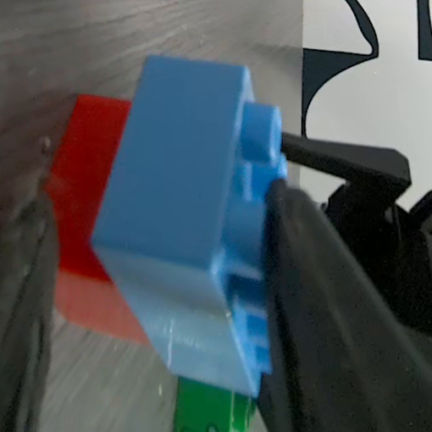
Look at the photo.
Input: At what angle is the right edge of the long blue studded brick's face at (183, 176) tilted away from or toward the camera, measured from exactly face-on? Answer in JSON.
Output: {"direction": "toward", "degrees": 5}
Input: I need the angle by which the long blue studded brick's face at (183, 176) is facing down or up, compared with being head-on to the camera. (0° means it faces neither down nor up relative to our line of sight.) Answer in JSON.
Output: {"direction": "up", "degrees": 18}
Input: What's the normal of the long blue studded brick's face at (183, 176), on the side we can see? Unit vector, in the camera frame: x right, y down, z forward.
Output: [-0.04, -0.26, -0.97]
